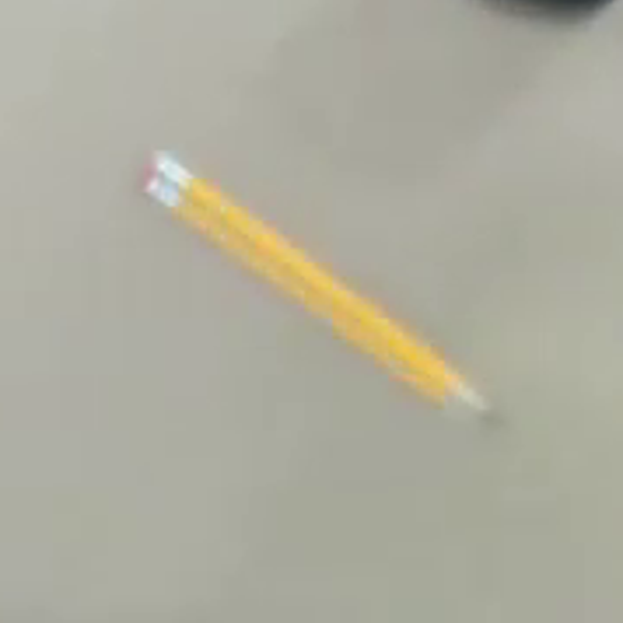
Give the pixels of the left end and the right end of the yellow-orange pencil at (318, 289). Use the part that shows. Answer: (148, 168) and (483, 417)
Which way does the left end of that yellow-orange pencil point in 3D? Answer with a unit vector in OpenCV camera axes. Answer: x=-0.79, y=-0.60, z=0.13
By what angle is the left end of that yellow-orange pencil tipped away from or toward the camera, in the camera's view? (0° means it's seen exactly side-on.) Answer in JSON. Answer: {"direction": "away", "degrees": 8}
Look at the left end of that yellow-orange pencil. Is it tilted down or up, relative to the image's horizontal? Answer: up
